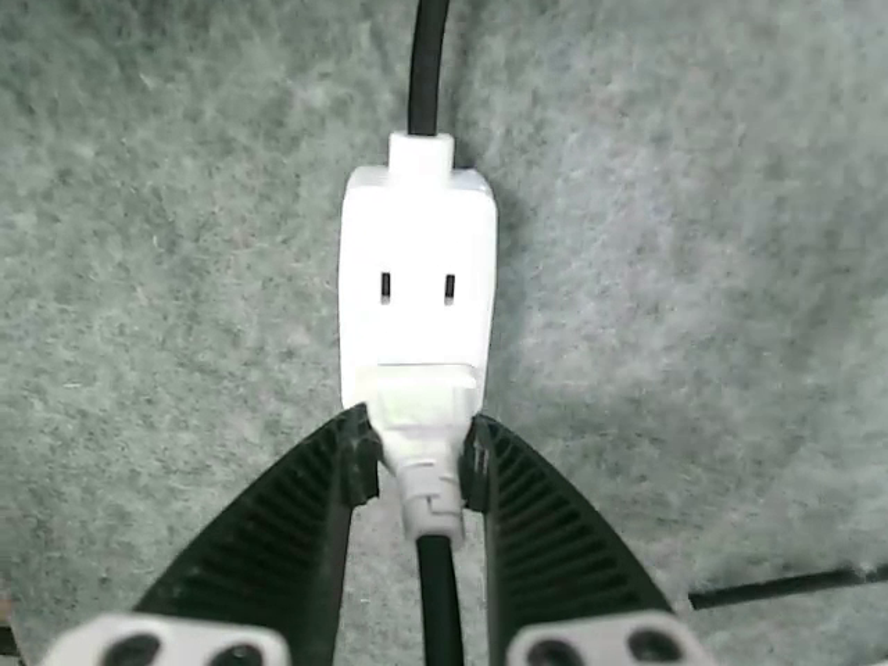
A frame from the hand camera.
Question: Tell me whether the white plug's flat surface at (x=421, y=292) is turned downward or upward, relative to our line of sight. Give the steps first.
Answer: Normal (right, down, forward): (-0.02, 0.43, -0.90)
Result: Down

